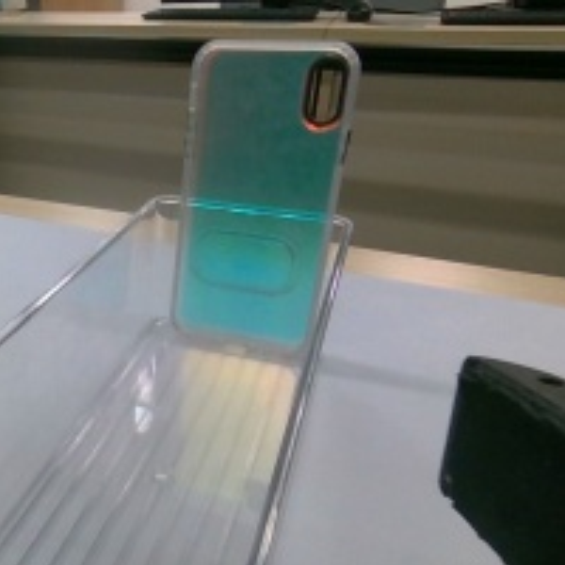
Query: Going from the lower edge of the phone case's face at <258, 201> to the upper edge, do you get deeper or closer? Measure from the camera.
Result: closer
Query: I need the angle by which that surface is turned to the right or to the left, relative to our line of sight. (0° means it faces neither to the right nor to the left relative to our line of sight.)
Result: 7 deg left
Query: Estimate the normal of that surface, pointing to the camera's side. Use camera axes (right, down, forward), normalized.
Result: x=-0.08, y=0.35, z=-0.93
